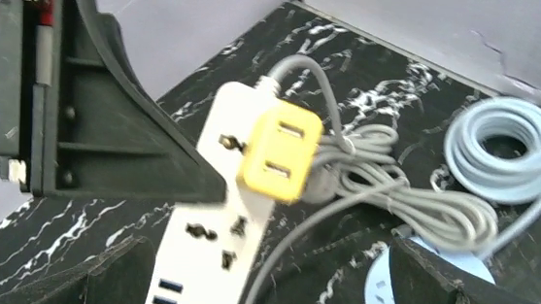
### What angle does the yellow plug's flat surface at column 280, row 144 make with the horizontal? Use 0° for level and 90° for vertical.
41 degrees

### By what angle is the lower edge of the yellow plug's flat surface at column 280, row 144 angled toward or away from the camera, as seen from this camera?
toward by 4 degrees

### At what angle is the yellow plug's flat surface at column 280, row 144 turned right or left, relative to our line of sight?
right by 8 degrees

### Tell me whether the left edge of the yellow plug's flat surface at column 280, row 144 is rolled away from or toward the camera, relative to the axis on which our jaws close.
toward

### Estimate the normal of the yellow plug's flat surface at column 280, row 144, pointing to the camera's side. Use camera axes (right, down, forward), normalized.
(0.12, -0.05, -0.99)

